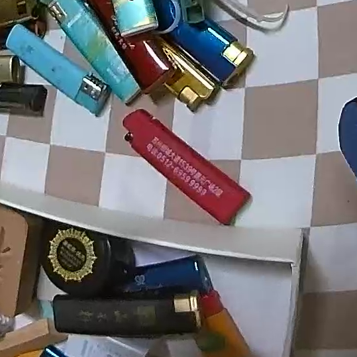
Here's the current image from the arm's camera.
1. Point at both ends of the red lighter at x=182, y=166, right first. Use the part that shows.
x=240, y=213 and x=126, y=116
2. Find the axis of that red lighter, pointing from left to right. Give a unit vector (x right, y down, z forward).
[0.72, 0.66, -0.21]
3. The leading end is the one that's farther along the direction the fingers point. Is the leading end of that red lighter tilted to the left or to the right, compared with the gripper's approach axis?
Left
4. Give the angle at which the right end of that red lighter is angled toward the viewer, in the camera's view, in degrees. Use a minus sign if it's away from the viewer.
13
